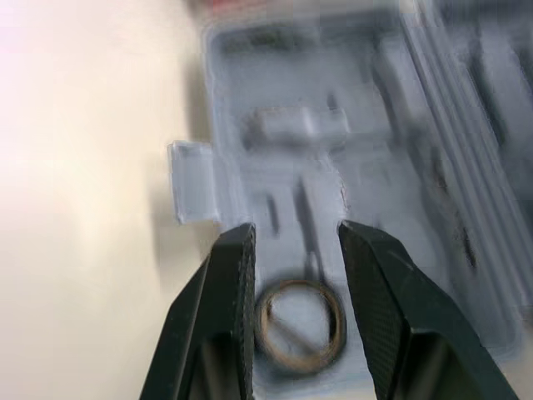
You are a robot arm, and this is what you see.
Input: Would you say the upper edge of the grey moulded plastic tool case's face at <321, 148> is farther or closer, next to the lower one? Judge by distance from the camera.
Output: farther
